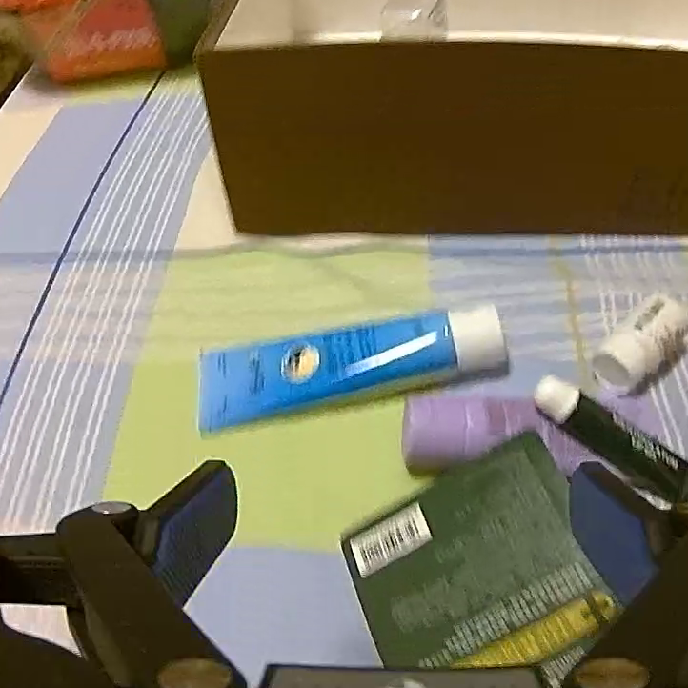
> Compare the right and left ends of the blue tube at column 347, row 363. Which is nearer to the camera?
Right.
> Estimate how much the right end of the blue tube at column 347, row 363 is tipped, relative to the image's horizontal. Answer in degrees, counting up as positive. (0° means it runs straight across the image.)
11
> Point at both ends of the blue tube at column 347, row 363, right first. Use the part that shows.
column 502, row 331 and column 192, row 393
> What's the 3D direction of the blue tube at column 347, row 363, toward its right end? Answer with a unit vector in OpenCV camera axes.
x=0.97, y=-0.20, z=-0.16
